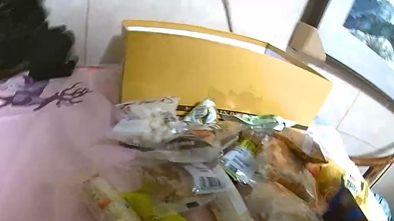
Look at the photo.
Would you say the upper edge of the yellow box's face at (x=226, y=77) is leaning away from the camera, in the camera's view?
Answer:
No.
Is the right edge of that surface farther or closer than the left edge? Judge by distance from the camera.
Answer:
Farther.
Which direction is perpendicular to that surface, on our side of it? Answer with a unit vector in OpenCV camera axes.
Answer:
[0.24, 0.51, -0.82]
